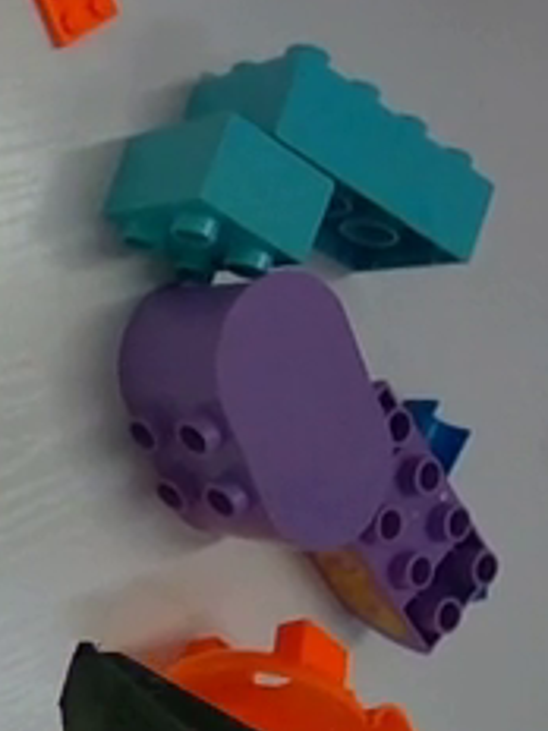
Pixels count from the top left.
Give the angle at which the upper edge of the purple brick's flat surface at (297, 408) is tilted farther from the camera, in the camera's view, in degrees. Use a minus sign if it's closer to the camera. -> -3
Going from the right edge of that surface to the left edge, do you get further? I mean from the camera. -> no
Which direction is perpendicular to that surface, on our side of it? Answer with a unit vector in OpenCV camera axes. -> x=0.68, y=0.02, z=-0.73
